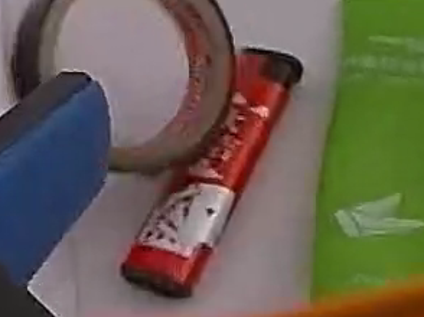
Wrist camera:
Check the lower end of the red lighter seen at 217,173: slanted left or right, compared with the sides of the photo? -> left
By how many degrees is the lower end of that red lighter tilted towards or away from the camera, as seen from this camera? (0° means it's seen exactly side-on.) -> 27° towards the camera
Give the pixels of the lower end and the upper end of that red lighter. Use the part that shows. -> 147,291 and 287,53
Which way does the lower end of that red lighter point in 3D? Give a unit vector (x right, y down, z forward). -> [-0.45, 0.77, -0.46]
